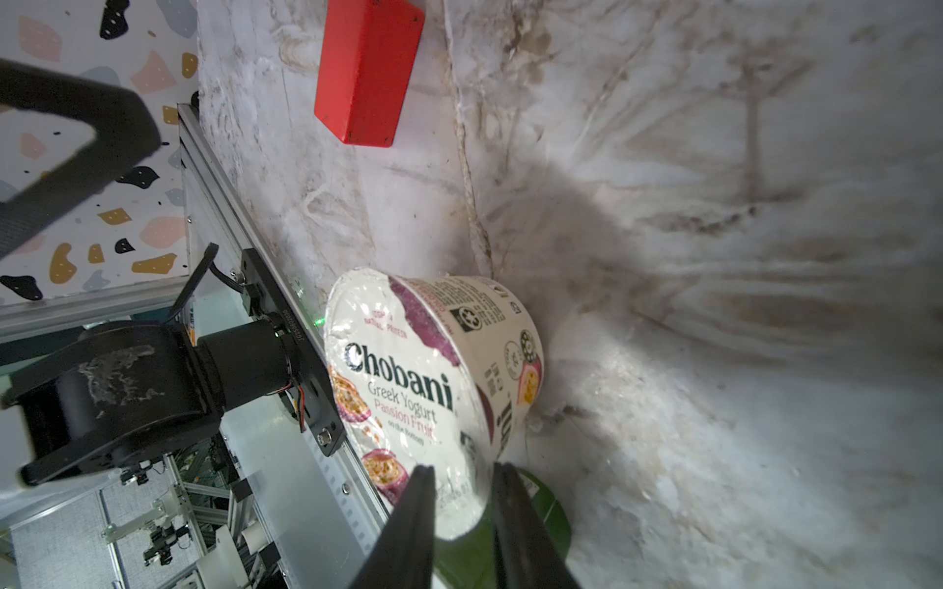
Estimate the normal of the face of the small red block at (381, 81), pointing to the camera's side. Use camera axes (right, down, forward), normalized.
[0.66, 0.67, -0.35]
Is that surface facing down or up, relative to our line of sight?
down
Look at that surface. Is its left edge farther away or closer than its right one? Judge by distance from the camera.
closer
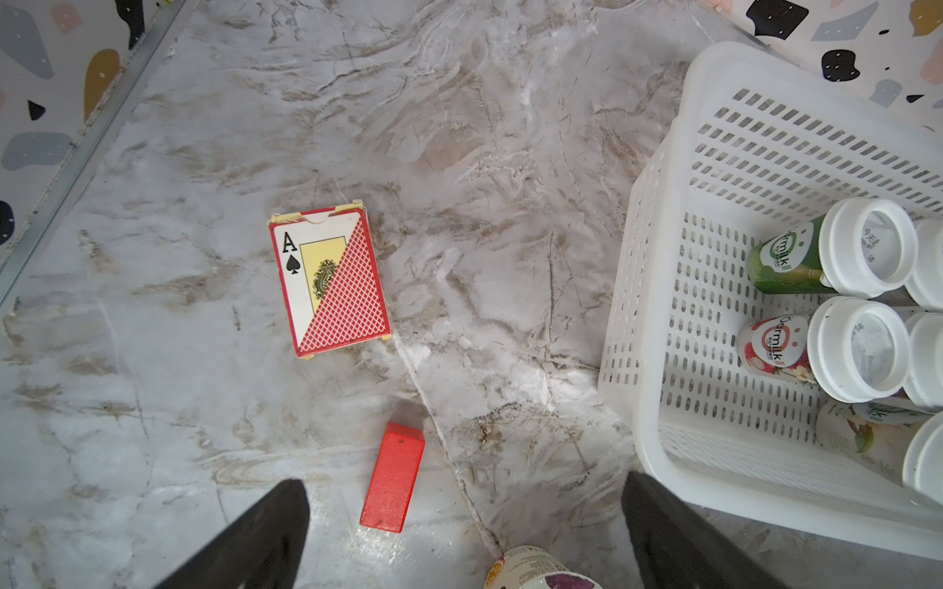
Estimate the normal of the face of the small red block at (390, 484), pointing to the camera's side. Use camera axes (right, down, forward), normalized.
[0.21, -0.14, -0.97]
